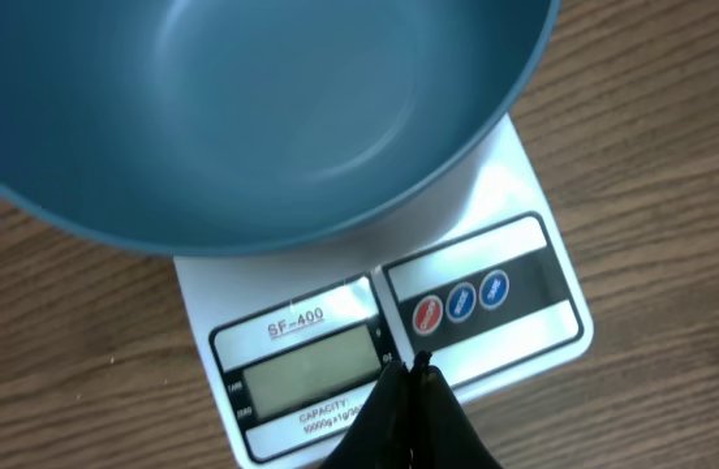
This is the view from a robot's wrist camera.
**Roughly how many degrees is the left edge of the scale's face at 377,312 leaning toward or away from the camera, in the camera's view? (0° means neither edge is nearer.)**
away from the camera by 3°

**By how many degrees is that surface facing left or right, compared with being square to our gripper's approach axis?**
right by 3°

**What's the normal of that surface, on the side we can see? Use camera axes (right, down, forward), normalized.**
[-0.10, -0.09, -0.99]

